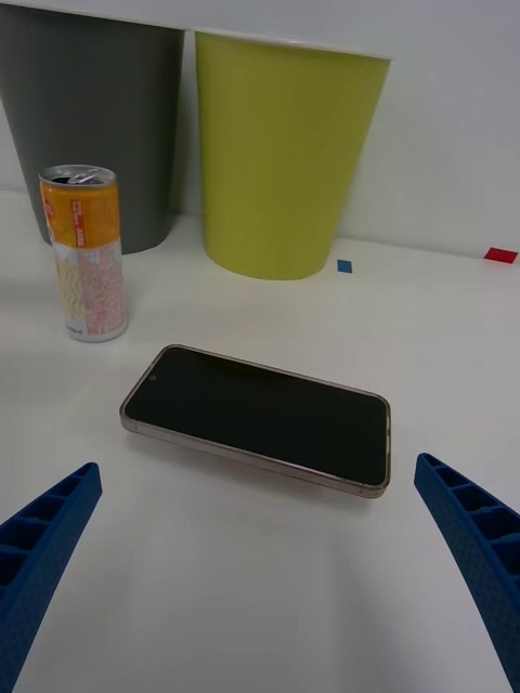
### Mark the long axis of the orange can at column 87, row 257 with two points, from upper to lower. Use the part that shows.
column 74, row 165 and column 99, row 341

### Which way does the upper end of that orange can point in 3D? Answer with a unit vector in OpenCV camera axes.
x=0.10, y=-0.81, z=-0.58

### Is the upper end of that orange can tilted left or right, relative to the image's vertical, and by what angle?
left by 8°

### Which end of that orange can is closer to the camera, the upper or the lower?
upper

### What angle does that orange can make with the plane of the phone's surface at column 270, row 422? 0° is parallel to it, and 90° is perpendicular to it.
89°

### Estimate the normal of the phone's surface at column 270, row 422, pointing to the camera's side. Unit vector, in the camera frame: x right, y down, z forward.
x=0.12, y=-0.80, z=-0.59

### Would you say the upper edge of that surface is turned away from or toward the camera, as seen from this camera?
away

